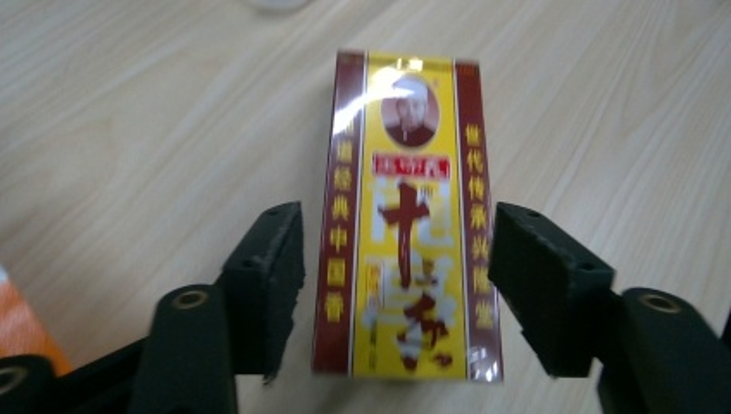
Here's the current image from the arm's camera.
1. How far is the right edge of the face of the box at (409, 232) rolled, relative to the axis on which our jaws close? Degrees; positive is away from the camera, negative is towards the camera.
4
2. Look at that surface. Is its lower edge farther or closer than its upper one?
Closer.
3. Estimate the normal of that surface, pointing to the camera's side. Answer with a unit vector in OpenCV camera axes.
x=0.06, y=-0.30, z=-0.95
